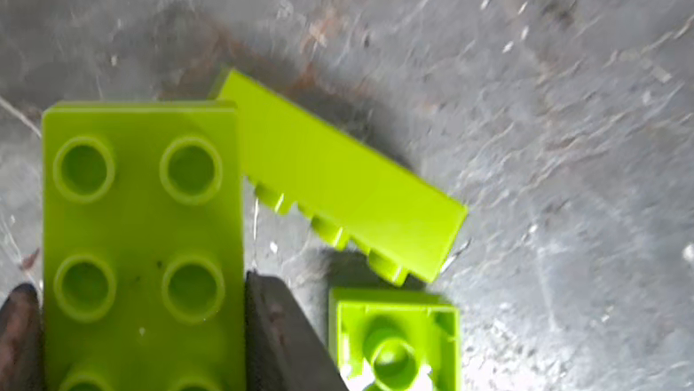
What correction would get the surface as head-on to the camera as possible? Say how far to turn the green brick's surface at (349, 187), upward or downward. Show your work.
Normal (right, down, forward): x=0.23, y=0.23, z=-0.95
Result: Turn it up by 13 degrees.
